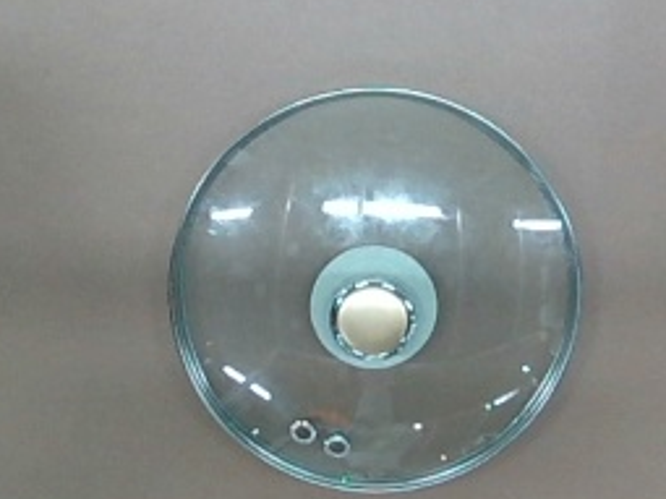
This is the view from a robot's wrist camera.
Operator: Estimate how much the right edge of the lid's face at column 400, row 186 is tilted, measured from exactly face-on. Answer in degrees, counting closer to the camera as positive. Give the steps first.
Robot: Normal (right, down, forward): [-0.06, 0.18, -0.98]
Result: 0
